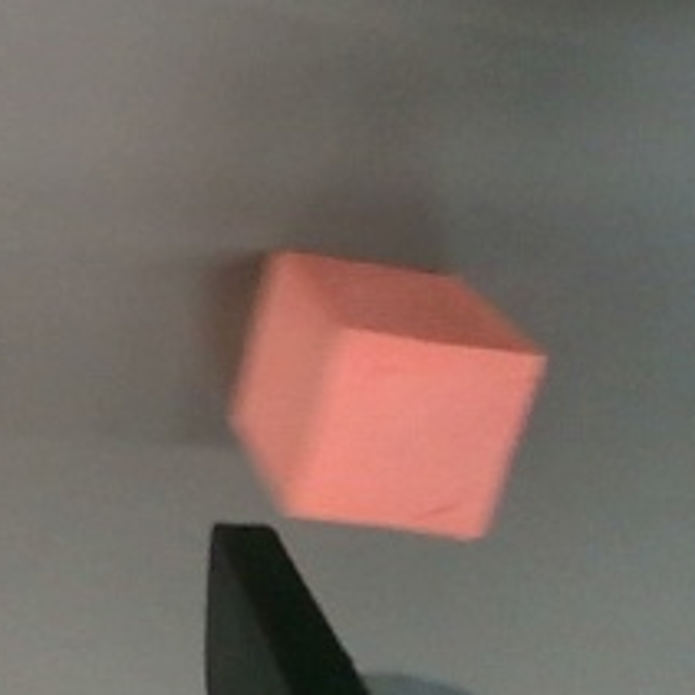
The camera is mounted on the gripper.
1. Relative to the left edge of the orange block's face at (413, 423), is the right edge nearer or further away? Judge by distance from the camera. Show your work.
Normal (right, down, forward): [0.31, 0.40, -0.86]
Result: Further away.
